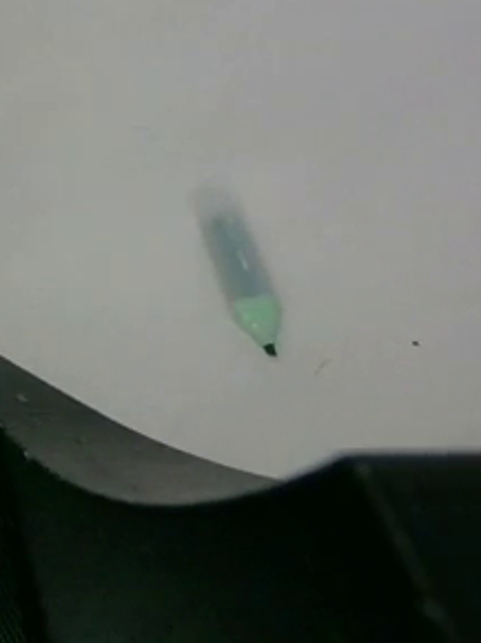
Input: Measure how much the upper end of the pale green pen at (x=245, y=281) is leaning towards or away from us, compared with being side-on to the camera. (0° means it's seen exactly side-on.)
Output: away from us by 26 deg
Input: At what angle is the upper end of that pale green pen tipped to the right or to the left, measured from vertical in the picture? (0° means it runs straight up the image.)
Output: to the left by 22 deg
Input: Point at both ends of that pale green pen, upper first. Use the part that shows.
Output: (x=216, y=210) and (x=275, y=355)
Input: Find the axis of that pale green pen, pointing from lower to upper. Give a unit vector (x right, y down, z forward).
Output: [-0.28, -0.87, 0.40]
